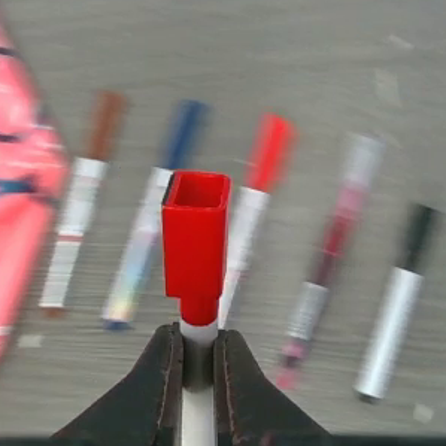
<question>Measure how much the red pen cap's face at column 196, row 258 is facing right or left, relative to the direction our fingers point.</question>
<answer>1 degree left</answer>
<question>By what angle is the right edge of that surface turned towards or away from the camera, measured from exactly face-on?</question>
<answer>3 degrees towards the camera</answer>
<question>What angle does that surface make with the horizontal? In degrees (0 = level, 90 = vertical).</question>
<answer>48 degrees</answer>
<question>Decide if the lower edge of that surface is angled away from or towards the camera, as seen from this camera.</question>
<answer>away from the camera</answer>
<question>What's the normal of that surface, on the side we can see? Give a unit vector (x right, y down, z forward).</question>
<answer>x=0.00, y=0.63, z=-0.78</answer>
